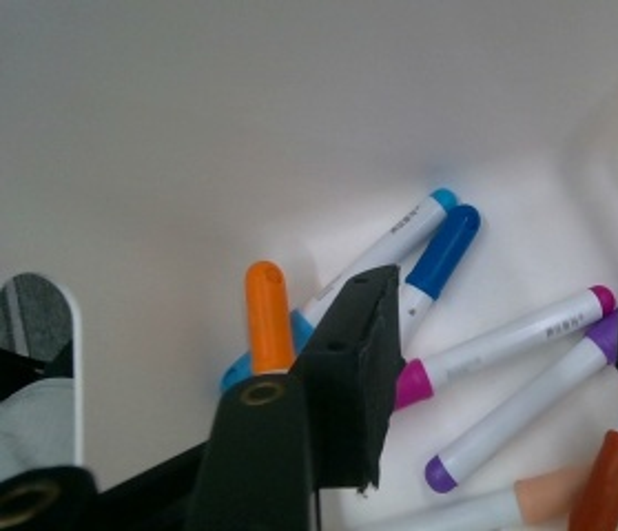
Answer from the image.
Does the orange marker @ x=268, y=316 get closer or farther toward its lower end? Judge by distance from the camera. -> Closer
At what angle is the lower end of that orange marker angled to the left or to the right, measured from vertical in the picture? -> Right by 6°
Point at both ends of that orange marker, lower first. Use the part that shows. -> x=274, y=372 and x=262, y=261
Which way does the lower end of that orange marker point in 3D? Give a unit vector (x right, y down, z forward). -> [0.12, 0.92, -0.36]
